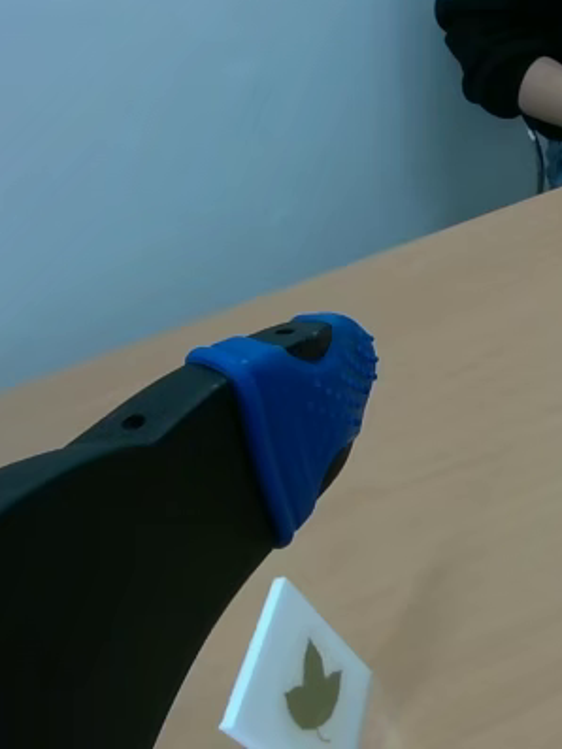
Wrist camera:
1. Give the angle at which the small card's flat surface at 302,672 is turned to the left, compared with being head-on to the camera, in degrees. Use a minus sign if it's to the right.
-57
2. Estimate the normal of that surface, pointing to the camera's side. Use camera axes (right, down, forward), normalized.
[0.82, -0.16, -0.55]
